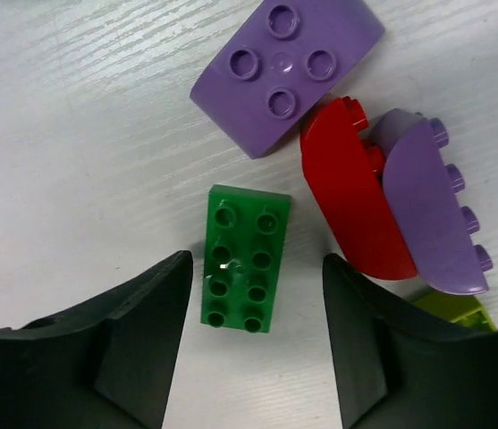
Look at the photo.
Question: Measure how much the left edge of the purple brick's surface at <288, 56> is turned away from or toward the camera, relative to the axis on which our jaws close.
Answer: 3 deg away.

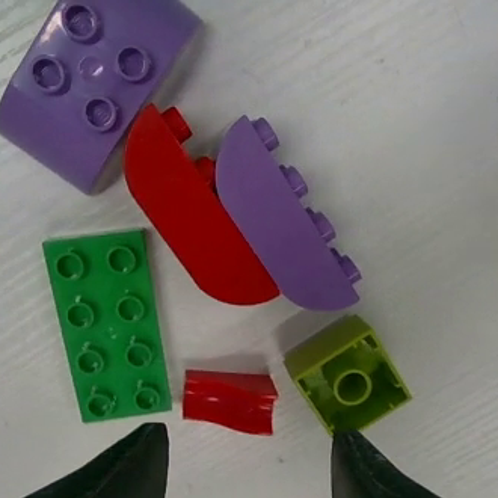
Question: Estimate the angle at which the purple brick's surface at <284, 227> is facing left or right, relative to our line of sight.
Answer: 12 deg right.

